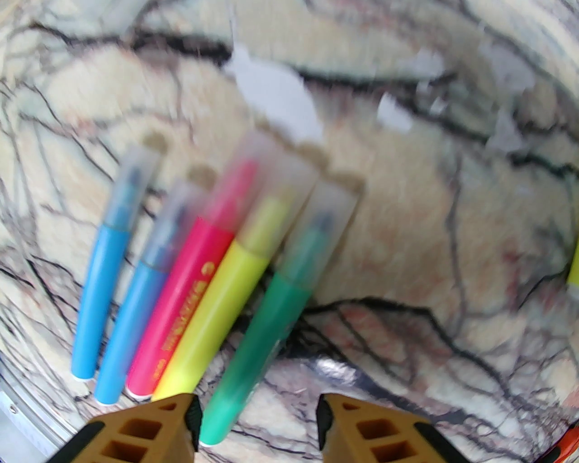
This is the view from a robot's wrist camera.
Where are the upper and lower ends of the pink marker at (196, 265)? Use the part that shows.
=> (266, 134) and (134, 397)
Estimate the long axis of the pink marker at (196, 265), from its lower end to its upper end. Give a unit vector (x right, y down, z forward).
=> [0.49, -0.87, -0.07]
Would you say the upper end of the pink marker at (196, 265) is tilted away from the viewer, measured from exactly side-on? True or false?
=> False
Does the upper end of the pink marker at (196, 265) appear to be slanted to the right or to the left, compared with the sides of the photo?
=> Right
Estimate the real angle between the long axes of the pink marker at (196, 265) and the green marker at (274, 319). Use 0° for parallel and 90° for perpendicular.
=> 4 degrees
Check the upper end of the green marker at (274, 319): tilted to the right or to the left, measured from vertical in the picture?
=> Right
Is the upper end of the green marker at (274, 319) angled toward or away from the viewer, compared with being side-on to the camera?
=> Toward
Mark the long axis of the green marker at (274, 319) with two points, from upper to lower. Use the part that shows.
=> (339, 186) and (202, 444)
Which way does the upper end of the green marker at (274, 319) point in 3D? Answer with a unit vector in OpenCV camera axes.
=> [0.43, -0.90, -0.08]
